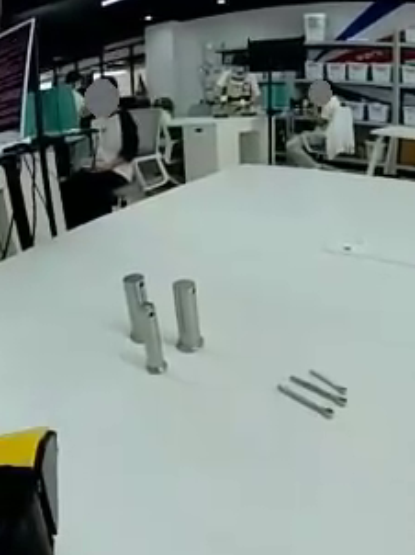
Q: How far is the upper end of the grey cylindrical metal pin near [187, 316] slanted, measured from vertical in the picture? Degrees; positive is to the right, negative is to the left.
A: -6
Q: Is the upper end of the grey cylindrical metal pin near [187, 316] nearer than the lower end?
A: yes
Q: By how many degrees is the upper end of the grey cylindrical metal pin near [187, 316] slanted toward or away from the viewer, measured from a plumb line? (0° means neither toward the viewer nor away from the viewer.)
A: away from the viewer by 1 deg
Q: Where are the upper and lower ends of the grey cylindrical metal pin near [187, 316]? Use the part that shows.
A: [183, 279] and [190, 352]
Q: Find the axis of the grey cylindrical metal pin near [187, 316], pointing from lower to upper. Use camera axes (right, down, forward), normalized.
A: (-0.06, -0.90, -0.43)
